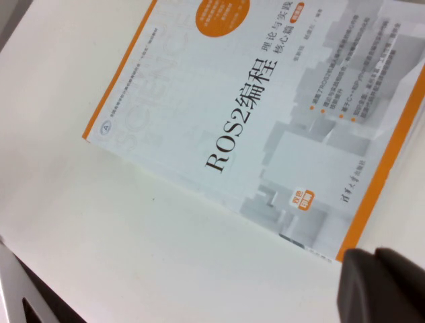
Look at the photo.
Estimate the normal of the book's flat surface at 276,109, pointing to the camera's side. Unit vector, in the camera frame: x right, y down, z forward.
[-0.40, -0.30, -0.87]
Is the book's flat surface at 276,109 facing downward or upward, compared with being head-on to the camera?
Up.
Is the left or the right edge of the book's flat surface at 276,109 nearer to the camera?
Right.
